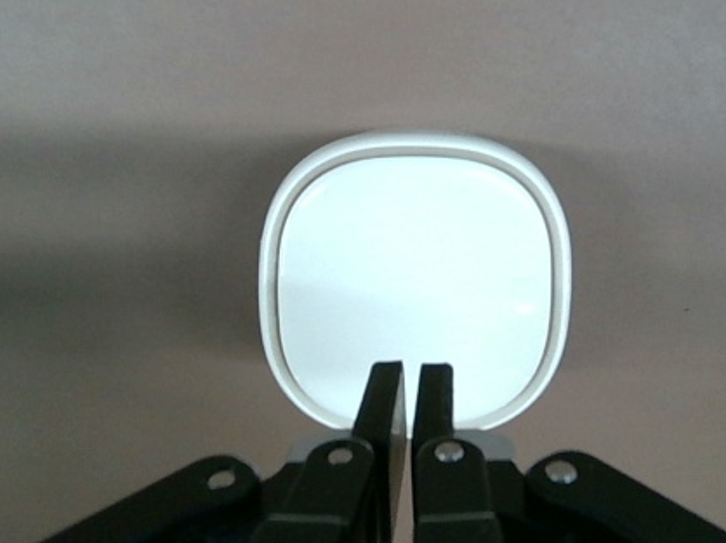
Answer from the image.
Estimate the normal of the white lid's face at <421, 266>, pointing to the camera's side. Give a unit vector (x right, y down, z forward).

x=-0.07, y=0.24, z=-0.97

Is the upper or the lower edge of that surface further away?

lower

